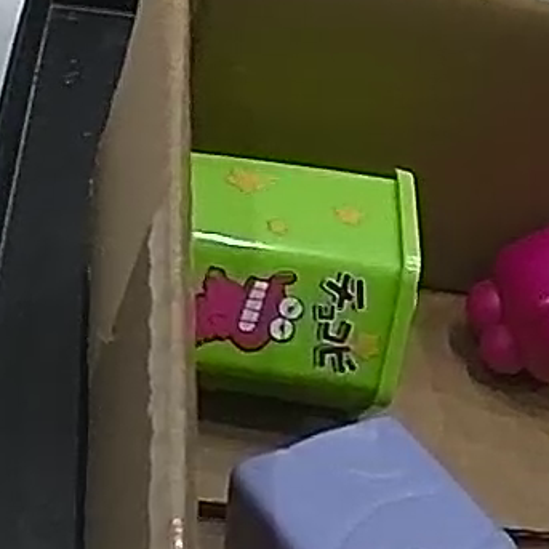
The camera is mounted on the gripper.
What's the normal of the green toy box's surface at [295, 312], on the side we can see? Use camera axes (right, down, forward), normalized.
x=0.07, y=0.24, z=-0.97
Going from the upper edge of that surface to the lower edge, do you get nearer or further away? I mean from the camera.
further away
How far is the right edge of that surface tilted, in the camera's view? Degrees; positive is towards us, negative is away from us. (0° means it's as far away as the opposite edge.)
-5
